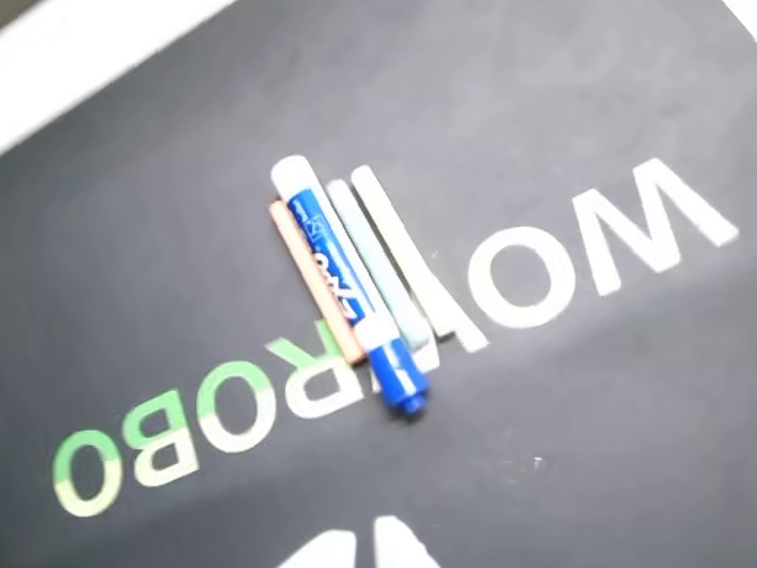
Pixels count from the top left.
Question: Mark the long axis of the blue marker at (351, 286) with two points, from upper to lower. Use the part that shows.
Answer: (286, 158) and (415, 412)

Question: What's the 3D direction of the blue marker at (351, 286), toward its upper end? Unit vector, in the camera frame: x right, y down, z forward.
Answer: (-0.45, -0.85, 0.27)

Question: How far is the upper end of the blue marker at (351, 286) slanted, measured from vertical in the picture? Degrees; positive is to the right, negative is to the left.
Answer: -27

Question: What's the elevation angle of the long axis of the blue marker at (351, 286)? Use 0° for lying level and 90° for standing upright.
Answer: 0 degrees

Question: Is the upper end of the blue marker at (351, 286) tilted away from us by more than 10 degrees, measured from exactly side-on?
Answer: yes

